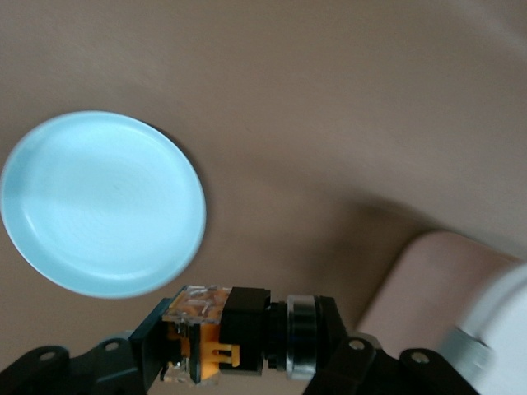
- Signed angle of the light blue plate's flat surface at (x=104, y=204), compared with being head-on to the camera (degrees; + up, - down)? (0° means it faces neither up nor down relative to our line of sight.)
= -16
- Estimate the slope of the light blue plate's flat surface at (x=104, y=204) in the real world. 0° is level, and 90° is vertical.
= 1°
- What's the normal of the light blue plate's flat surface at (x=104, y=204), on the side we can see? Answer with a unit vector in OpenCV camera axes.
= [0.13, 0.24, -0.96]
